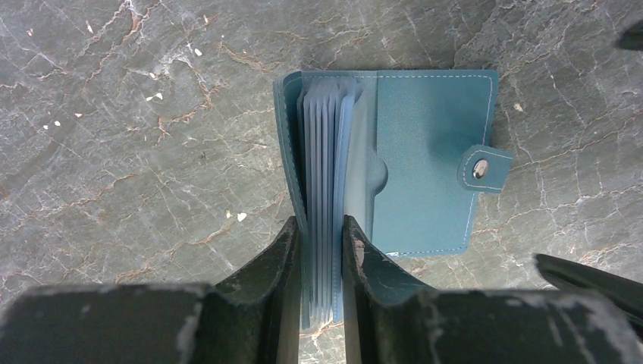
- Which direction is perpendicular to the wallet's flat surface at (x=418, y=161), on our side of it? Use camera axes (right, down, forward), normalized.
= [0.01, 0.36, -0.93]
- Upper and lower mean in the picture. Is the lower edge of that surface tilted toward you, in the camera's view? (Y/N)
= N
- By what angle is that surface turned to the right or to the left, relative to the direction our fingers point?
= Right by 1°.
